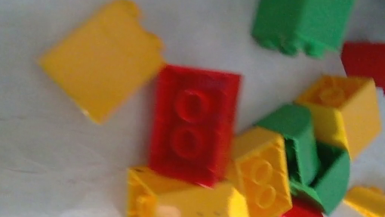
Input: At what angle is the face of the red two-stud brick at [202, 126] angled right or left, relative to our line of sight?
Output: left by 25 deg
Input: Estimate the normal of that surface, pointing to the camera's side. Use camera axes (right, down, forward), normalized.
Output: x=-0.44, y=0.04, z=-0.90
